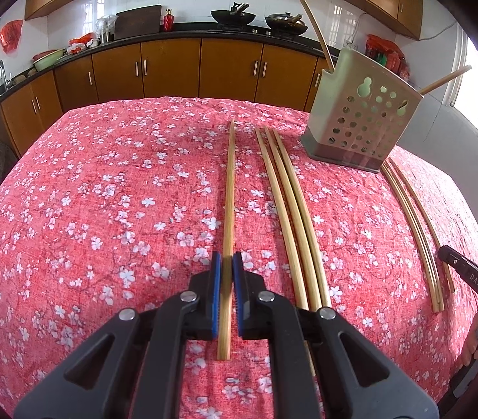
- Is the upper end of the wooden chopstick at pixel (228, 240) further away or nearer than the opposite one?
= Further away
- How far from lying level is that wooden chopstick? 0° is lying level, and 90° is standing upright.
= 0 deg
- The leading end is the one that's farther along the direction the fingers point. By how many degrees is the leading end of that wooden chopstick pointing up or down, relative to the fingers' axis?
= 36 deg up
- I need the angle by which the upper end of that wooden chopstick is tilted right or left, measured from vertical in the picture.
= 2 deg right
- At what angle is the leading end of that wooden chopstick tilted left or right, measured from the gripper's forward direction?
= 3 deg right
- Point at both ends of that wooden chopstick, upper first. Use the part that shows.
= (232, 118) and (223, 360)
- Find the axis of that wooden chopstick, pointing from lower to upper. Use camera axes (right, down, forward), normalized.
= [0.00, -0.77, 0.63]
